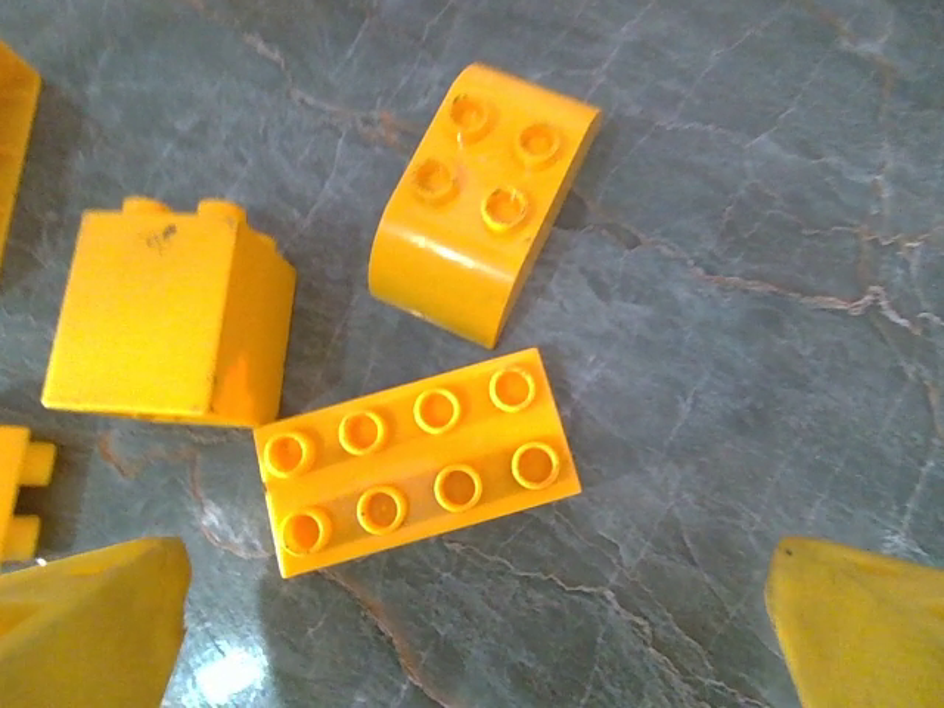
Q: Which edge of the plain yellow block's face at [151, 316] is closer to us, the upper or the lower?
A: Lower
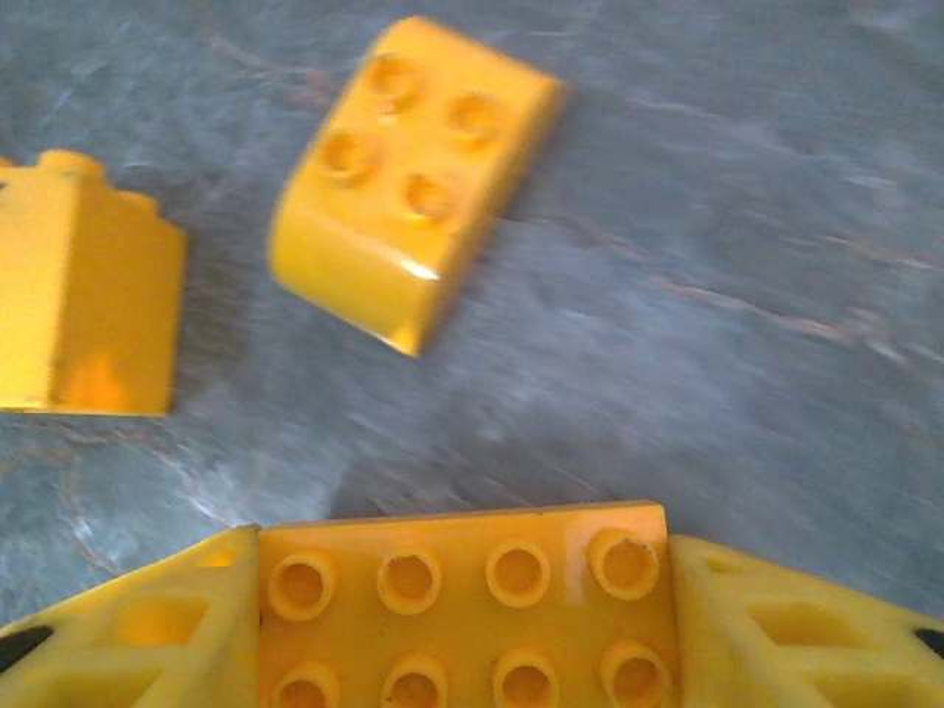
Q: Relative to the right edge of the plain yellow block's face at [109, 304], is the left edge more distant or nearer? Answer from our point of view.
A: Nearer
